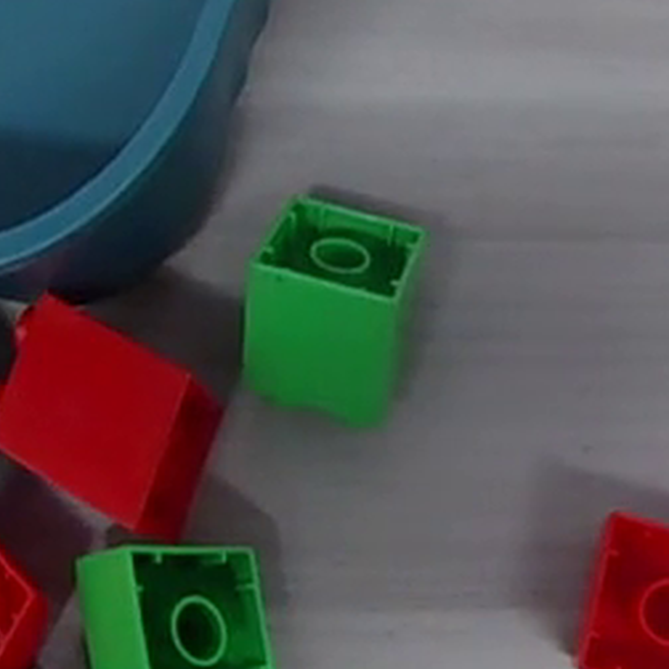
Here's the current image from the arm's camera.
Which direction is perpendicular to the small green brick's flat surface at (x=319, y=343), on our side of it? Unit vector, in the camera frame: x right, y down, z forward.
x=-0.24, y=0.49, z=-0.83
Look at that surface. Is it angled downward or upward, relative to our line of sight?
Down.
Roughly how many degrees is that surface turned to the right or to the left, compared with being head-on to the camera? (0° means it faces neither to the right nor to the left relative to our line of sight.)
17 degrees left.
